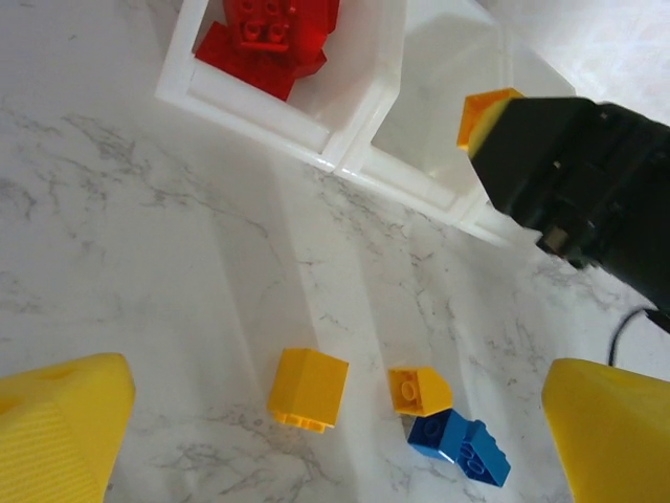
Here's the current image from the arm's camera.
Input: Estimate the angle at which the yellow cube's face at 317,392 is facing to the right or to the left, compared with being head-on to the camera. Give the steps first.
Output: Normal (right, down, forward): (0.54, -0.23, -0.81)
Result: 30 degrees right
